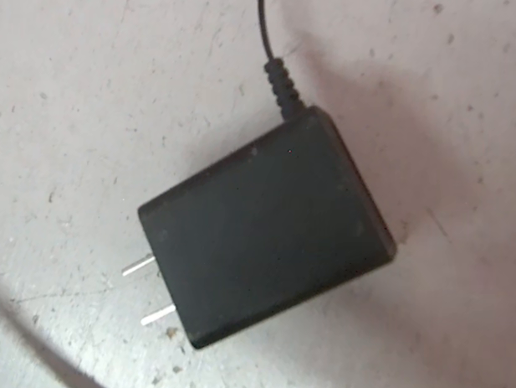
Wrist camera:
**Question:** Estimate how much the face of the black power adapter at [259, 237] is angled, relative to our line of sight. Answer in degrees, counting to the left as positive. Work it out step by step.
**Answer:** Normal (right, down, forward): (-0.23, 0.01, -0.97)
Result: 13

